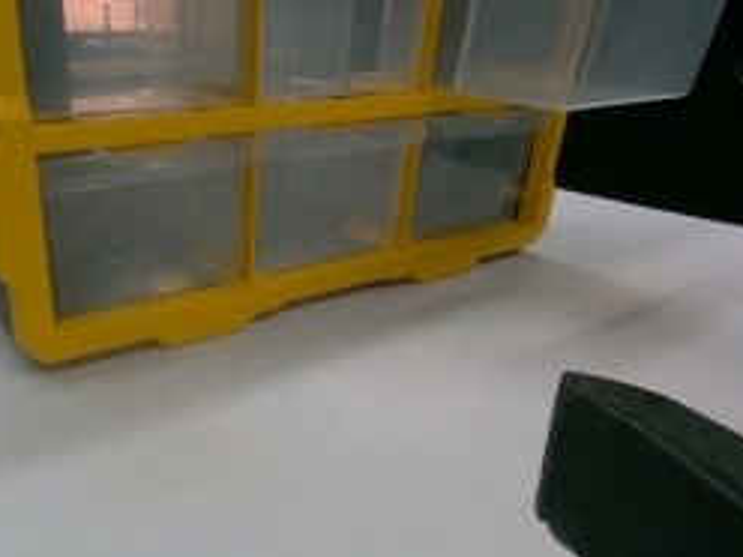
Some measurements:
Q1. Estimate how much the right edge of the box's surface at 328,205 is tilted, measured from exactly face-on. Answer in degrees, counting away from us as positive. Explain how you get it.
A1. Normal (right, down, forward): x=0.68, y=0.34, z=-0.65
Result: 42

